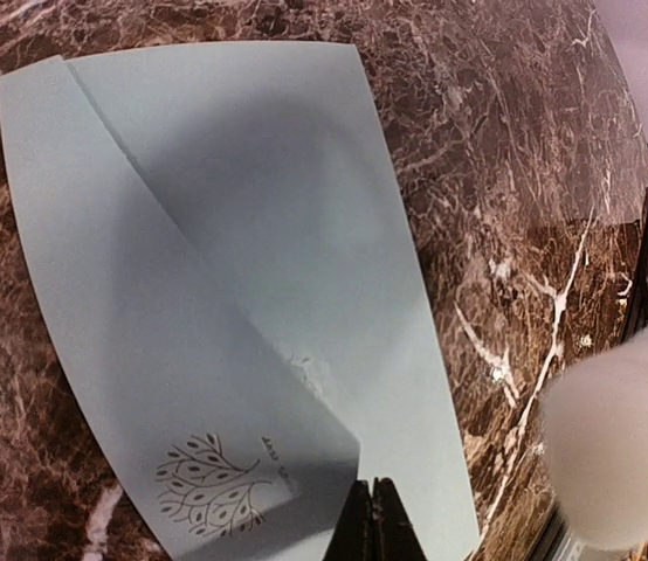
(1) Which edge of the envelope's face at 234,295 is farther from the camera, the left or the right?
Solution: Right.
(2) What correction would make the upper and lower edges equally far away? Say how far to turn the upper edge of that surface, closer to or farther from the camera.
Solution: 0 degrees.
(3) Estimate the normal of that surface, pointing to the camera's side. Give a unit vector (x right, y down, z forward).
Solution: [0.55, -0.03, -0.84]
